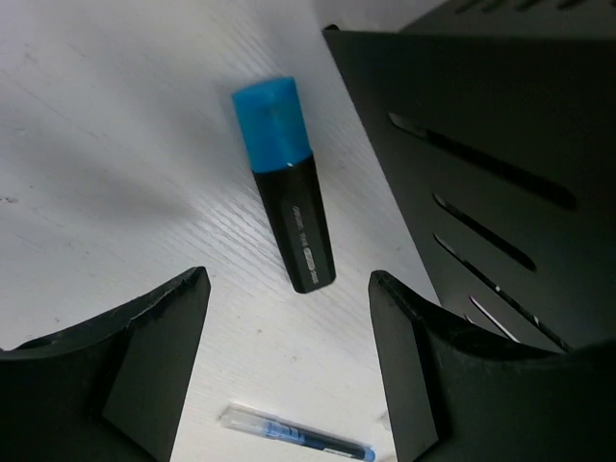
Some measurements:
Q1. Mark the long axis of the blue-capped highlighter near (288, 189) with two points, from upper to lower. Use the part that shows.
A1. (261, 81) and (313, 291)

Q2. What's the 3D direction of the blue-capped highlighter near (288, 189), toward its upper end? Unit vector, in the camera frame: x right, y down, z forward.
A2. (-0.19, -0.82, -0.54)

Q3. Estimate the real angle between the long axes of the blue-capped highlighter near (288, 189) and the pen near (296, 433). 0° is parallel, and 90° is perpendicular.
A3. 38°.

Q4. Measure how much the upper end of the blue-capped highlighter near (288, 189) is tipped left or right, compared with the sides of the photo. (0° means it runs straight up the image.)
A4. 14° left.

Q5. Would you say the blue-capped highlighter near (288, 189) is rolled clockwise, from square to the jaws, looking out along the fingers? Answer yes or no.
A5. No.

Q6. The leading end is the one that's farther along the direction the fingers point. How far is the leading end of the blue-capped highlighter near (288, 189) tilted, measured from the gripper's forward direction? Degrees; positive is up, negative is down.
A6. 73

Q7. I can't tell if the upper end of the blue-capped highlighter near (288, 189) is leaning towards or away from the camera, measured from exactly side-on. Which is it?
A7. Towards the camera.

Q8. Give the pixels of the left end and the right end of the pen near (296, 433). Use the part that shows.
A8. (220, 413) and (375, 454)

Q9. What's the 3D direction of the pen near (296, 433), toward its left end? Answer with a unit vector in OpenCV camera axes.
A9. (-0.74, -0.46, -0.49)

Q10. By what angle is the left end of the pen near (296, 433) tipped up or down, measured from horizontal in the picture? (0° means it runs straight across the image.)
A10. 15° up.

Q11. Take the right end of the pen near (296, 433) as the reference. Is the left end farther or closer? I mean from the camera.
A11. Closer.

